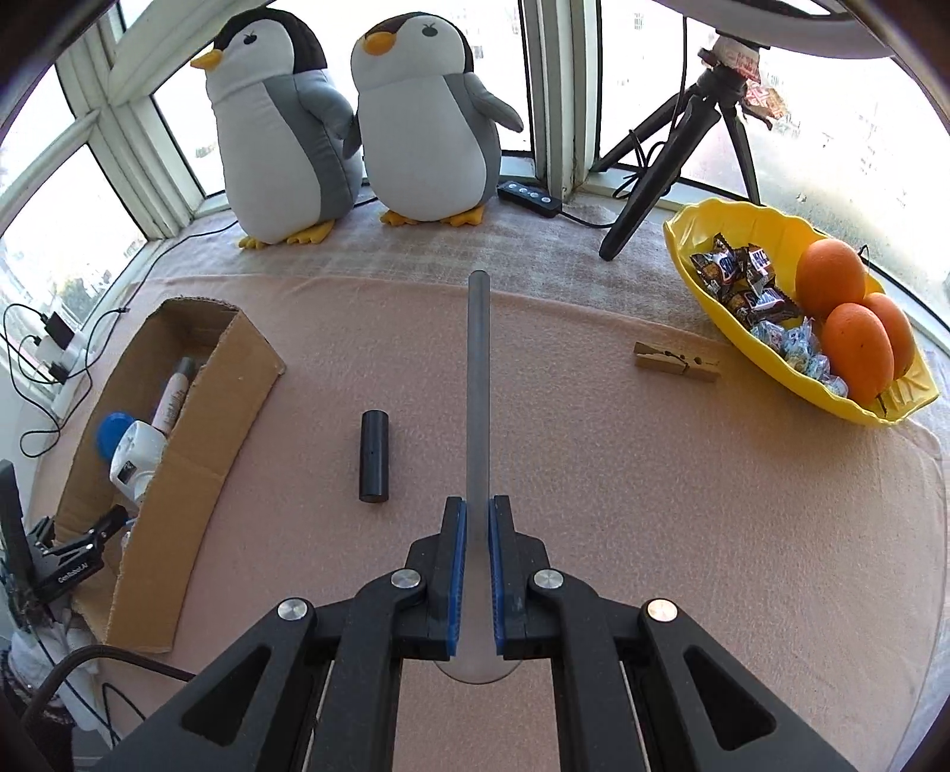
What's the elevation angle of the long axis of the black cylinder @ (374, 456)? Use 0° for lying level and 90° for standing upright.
1 deg
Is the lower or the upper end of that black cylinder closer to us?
the lower end
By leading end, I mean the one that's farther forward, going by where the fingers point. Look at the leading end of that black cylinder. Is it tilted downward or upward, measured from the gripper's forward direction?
up
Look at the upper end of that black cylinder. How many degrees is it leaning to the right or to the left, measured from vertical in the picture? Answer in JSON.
{"direction": "right", "degrees": 1}
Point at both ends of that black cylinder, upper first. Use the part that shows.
(375, 409) and (374, 503)
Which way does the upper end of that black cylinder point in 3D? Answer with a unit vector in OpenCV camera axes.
(-0.09, -0.85, 0.53)
